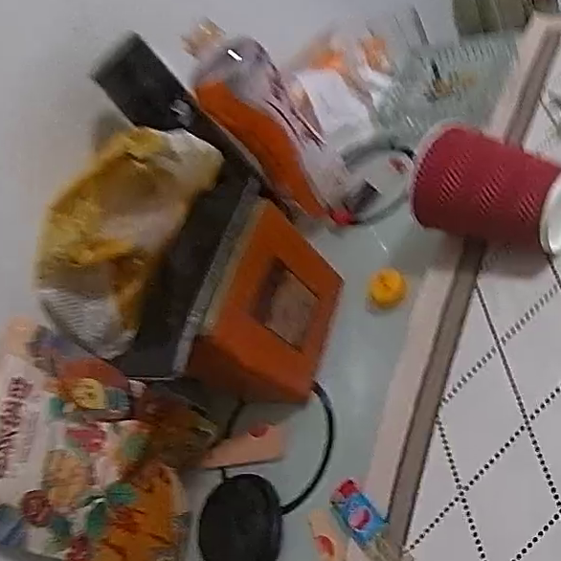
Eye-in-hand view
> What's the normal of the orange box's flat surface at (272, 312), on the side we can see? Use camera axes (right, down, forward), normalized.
x=0.74, y=-0.04, z=-0.67
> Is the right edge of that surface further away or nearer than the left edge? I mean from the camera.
further away
